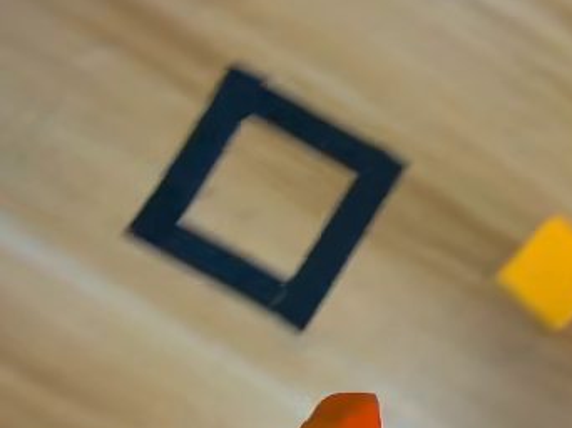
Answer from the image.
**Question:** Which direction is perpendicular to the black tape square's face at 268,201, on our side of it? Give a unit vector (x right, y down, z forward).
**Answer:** x=-0.28, y=-0.26, z=-0.92

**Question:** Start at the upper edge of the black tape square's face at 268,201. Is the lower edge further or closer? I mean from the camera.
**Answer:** Closer

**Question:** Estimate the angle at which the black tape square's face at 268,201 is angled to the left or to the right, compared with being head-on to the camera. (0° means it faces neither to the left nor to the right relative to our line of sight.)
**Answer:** 18 deg left

